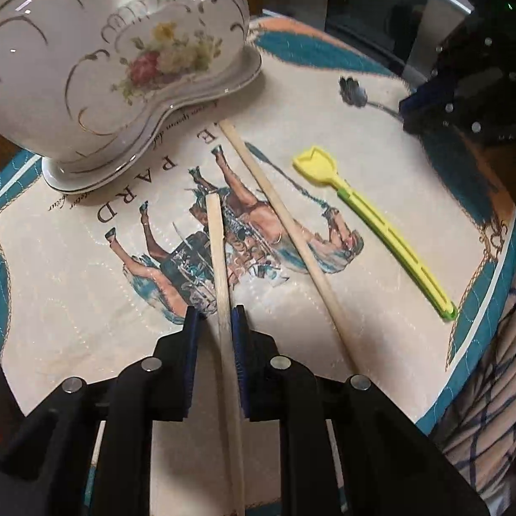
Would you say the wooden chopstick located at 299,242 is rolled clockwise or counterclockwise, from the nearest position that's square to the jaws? Counterclockwise
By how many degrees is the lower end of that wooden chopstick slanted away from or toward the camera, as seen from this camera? Toward by 17 deg
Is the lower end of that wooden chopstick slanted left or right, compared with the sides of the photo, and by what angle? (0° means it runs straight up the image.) Right by 29 deg
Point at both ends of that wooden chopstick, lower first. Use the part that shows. 360,371 and 222,120
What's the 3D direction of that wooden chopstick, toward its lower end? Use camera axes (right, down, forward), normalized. x=0.44, y=0.87, z=-0.24
